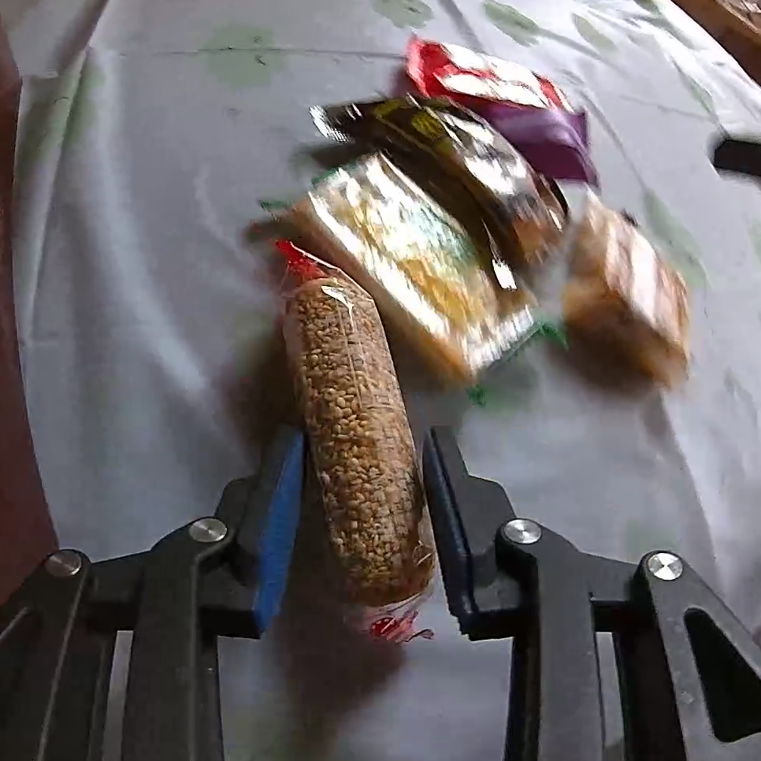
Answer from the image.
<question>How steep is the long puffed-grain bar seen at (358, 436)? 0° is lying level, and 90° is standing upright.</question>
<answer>7°.</answer>
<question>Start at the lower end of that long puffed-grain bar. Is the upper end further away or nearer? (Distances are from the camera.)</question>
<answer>Further away.</answer>
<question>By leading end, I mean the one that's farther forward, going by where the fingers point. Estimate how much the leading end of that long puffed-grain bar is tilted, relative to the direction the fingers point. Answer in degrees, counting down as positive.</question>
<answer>-42</answer>
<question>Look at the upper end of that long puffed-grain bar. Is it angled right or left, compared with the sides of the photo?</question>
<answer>Left.</answer>
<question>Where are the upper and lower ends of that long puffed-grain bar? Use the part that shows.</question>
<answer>(322, 268) and (396, 602)</answer>
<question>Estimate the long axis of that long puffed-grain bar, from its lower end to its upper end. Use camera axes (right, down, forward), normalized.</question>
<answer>x=-0.23, y=-0.89, z=0.40</answer>
